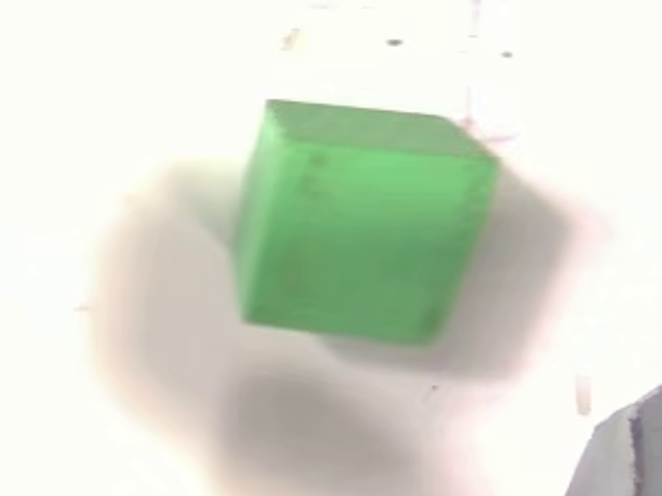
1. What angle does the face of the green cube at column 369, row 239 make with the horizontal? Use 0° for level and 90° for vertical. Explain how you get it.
Normal (right, down, forward): x=0.14, y=0.35, z=-0.93
Up: x=0.14, y=0.34, z=-0.93
Result: 1°.
